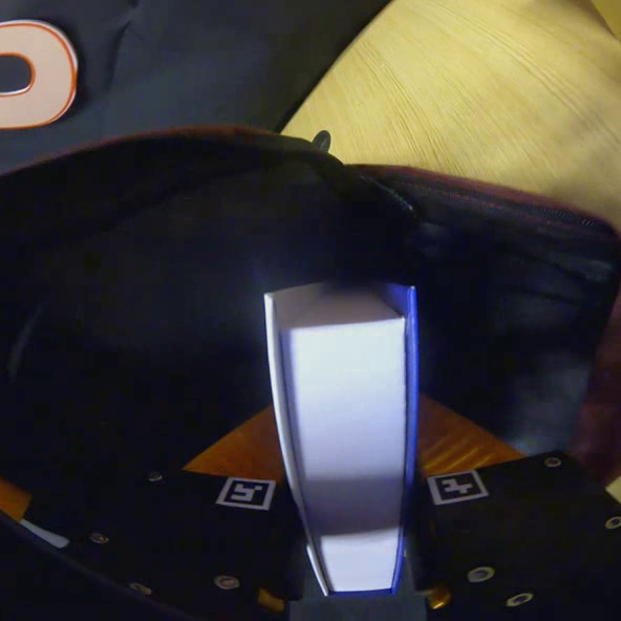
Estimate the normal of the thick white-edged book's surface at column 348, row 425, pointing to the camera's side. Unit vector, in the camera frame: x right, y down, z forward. [-0.01, 0.14, -0.99]
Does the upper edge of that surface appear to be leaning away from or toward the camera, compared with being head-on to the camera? Toward the camera.
